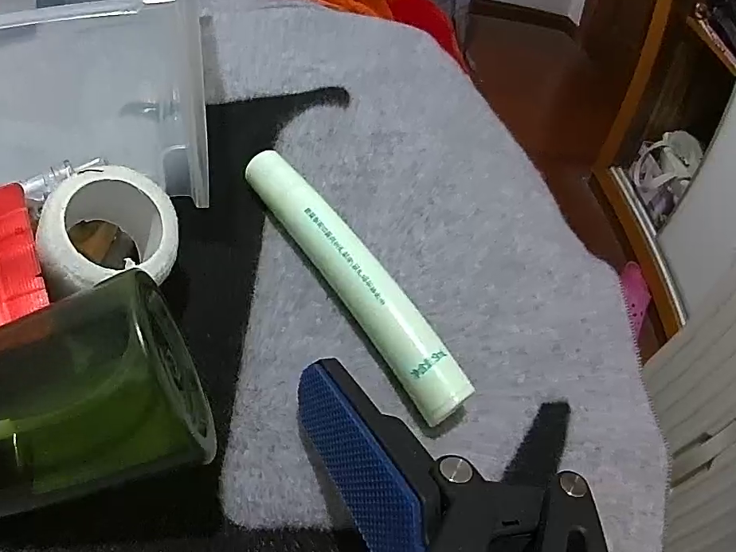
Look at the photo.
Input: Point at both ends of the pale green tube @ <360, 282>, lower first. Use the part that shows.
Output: <452, 414> and <255, 156>
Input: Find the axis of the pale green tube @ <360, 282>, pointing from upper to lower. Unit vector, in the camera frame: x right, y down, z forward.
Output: x=0.60, y=0.71, z=-0.37
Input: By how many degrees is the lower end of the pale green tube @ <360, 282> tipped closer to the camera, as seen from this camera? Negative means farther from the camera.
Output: 24
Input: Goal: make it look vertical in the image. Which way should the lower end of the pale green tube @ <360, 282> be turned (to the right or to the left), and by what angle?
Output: Turn it 37 deg to the left.
